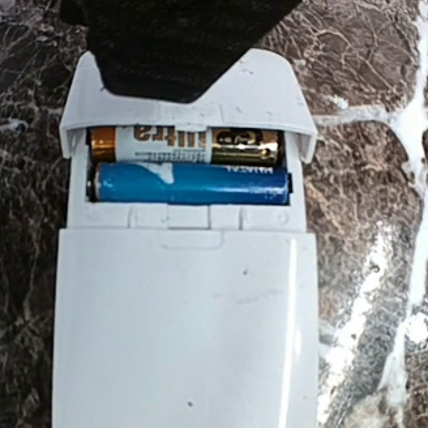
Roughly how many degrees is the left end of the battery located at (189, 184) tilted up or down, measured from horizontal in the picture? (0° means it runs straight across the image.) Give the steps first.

Ends: left (89, 182); right (289, 187)
Result: up by 1°

